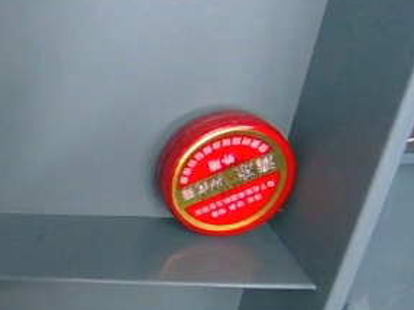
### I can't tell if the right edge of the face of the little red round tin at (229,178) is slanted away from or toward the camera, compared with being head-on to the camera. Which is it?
Away.

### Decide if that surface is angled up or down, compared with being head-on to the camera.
Down.

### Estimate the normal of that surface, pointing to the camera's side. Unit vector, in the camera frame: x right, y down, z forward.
[0.32, 0.25, -0.92]

